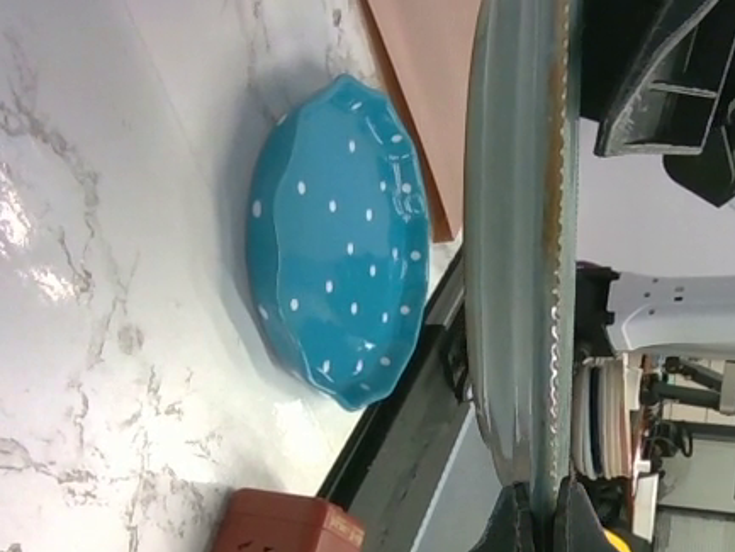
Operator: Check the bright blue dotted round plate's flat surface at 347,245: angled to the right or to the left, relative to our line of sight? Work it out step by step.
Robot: Normal (right, down, forward): [0.88, 0.04, -0.48]
Result: Right.
